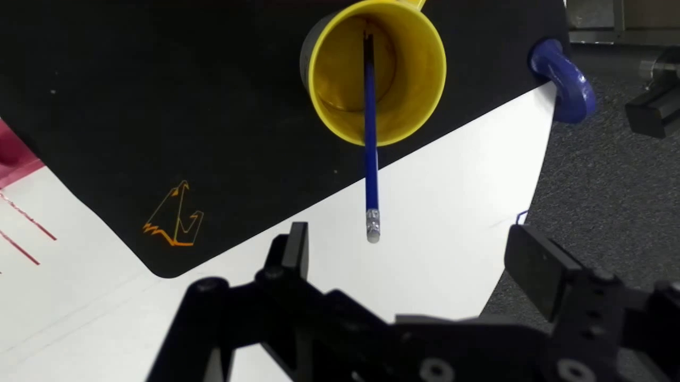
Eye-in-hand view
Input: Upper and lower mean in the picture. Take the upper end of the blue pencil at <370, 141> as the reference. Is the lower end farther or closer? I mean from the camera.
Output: closer
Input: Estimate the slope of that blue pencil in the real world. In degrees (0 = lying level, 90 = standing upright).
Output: 51 deg
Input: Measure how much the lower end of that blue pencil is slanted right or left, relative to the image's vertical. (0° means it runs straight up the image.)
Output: 1 deg right
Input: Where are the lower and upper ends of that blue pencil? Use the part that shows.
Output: <373, 242> and <368, 32>
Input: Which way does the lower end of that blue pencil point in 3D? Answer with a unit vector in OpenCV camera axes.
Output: [-0.02, 0.88, -0.47]
